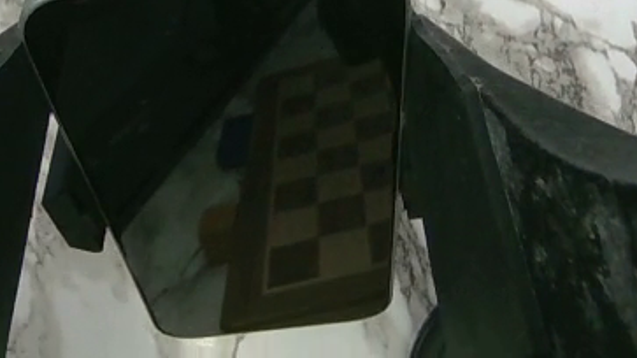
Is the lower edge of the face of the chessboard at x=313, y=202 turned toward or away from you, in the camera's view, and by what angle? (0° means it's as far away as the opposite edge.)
58 degrees away

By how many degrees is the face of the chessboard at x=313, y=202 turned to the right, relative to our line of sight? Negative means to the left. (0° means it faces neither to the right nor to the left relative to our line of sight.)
7

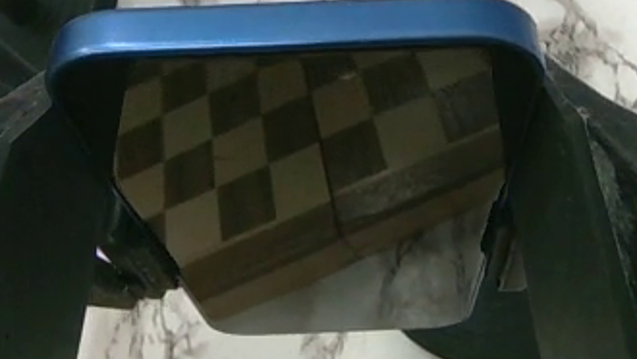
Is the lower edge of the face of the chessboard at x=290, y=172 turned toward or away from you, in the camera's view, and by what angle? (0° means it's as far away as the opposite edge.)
64 degrees away

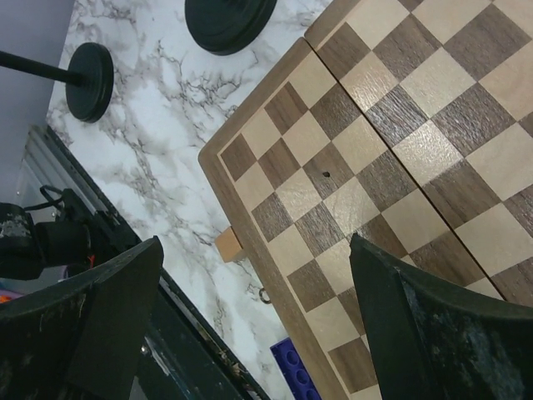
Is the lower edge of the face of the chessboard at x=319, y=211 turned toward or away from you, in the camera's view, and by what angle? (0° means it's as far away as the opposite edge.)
3 degrees away

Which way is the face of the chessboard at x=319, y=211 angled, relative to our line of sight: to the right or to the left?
left

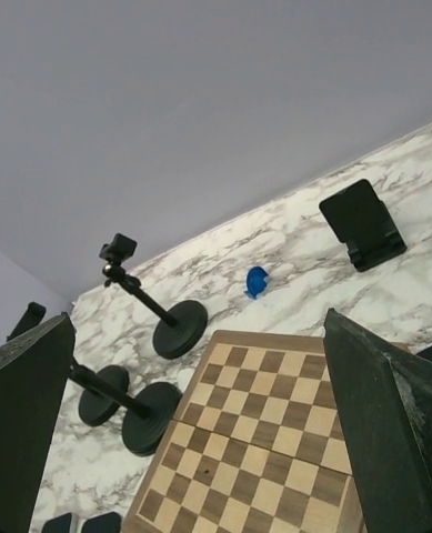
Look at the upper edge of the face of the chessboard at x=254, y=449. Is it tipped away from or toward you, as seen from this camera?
away

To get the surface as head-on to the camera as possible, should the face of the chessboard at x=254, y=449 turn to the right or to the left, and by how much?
turn it 35 degrees right

